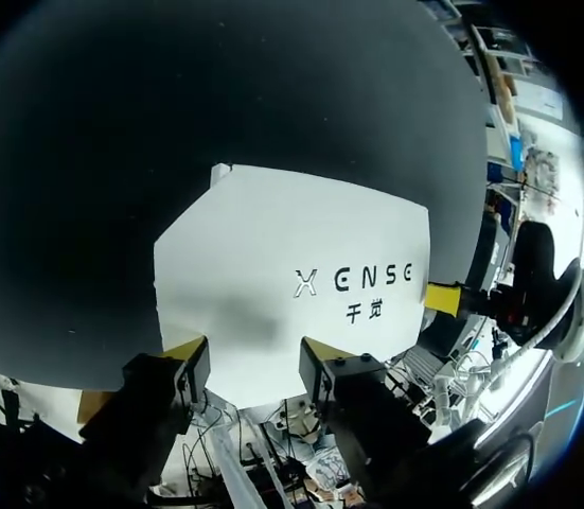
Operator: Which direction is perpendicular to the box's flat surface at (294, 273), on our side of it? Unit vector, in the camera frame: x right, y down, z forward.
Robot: x=0.49, y=0.09, z=-0.87
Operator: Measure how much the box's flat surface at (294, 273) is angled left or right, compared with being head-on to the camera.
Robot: Right by 30°.
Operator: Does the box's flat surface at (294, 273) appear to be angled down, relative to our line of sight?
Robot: Yes.
